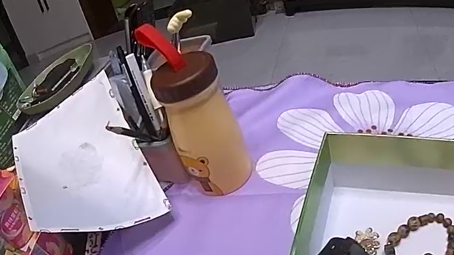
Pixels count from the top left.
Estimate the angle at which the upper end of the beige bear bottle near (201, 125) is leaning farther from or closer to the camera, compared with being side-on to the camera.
Closer by 31°.
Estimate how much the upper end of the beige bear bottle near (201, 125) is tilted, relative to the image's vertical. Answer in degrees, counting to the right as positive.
-21
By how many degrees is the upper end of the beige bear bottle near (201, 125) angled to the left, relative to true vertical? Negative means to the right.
-2
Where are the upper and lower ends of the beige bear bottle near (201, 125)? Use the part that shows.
(177, 56) and (229, 193)
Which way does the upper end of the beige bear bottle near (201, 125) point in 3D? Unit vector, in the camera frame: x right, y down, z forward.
(-0.29, -0.80, -0.52)
